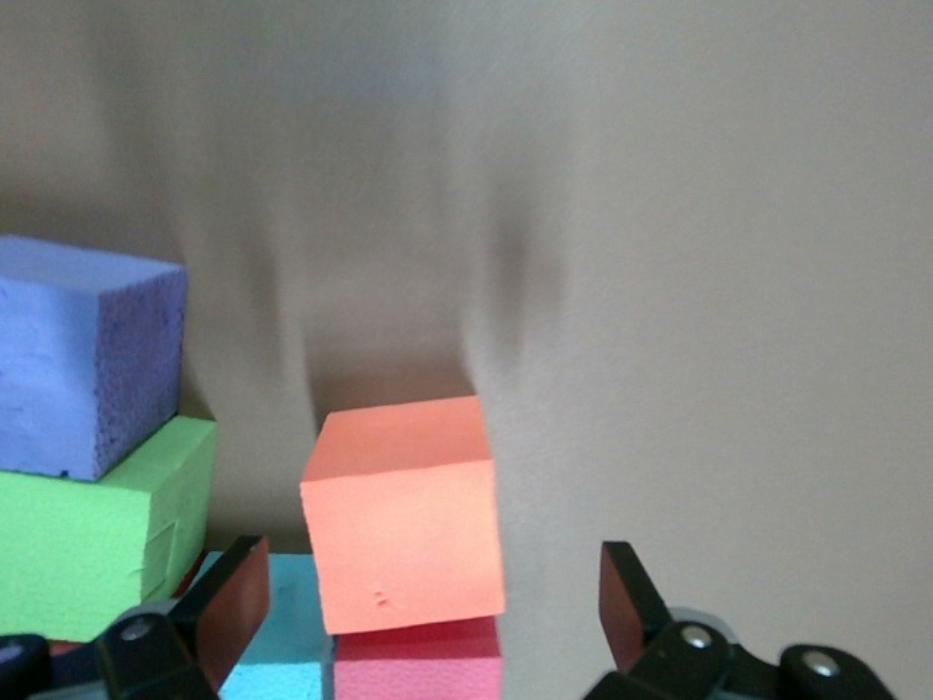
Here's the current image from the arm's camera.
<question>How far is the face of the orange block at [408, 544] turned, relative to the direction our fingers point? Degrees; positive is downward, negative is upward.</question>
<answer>9</answer>
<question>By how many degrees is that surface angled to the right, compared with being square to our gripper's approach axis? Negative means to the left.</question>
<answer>6</answer>
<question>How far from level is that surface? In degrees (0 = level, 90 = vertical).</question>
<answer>2 degrees</answer>
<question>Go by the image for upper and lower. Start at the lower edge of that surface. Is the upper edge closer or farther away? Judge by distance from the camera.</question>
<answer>Closer</answer>
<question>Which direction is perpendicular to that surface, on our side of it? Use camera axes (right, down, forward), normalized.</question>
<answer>x=0.09, y=0.23, z=-0.97</answer>
